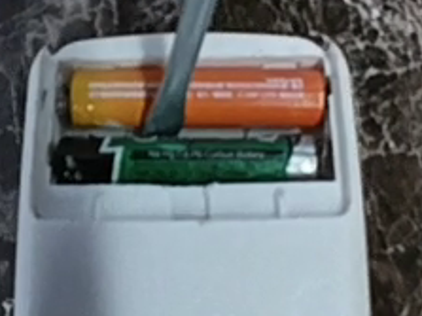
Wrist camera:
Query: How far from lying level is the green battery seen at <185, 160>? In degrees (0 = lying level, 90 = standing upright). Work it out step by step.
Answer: Ends: left <52, 161>; right <318, 159>
Axis, right to left (right, down, forward): x=-1.00, y=0.01, z=0.00
Up: x=-0.24, y=0.13, z=-0.96
Result: 14°.
